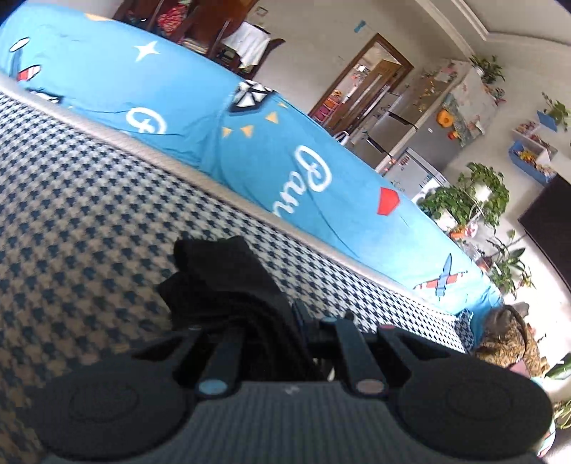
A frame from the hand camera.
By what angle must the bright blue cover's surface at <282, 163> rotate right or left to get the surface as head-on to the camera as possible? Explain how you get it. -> Normal (right, down, forward): (0.21, 0.34, -0.92)
Result: Turn it 11 degrees left
